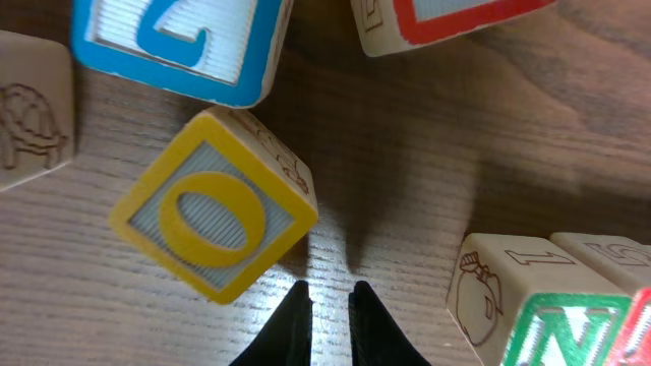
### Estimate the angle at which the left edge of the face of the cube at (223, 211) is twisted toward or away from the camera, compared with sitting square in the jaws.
6 deg toward

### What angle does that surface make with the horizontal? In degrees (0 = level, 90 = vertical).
0 deg

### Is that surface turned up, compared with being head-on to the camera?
no

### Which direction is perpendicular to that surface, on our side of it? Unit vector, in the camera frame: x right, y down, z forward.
[0.10, 0.31, -0.95]

